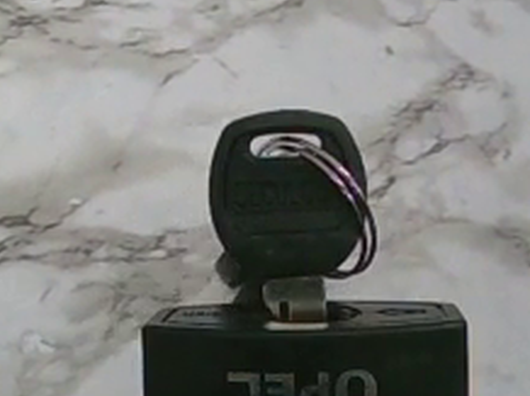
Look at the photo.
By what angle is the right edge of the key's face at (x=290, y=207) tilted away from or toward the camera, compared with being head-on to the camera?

toward the camera by 1 degree

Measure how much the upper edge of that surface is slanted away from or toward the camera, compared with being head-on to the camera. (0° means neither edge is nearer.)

toward the camera by 3 degrees

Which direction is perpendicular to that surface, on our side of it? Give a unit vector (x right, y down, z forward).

[-0.04, 0.04, -1.00]

